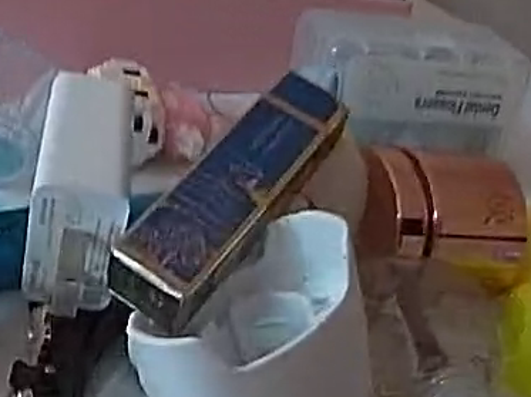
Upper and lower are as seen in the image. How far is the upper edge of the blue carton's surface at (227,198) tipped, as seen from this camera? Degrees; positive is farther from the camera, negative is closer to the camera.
42
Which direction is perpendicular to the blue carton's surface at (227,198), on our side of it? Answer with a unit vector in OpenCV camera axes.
x=0.20, y=-0.66, z=-0.73
